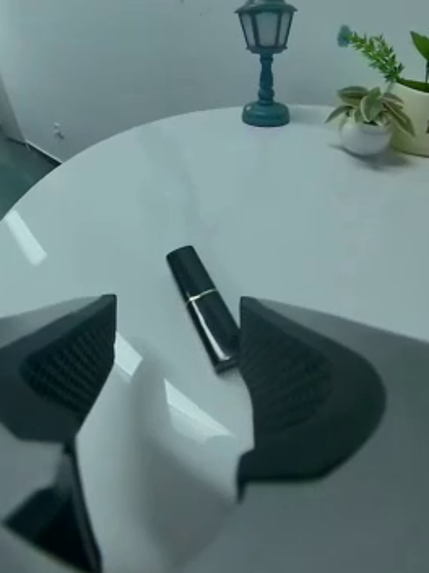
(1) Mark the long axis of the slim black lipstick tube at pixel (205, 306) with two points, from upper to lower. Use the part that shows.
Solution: (179, 249) and (234, 366)
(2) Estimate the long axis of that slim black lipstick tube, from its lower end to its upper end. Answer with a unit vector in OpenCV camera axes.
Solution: [-0.42, -0.79, 0.44]
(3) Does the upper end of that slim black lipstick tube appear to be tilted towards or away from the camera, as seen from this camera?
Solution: away
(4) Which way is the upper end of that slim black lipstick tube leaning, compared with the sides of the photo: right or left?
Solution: left
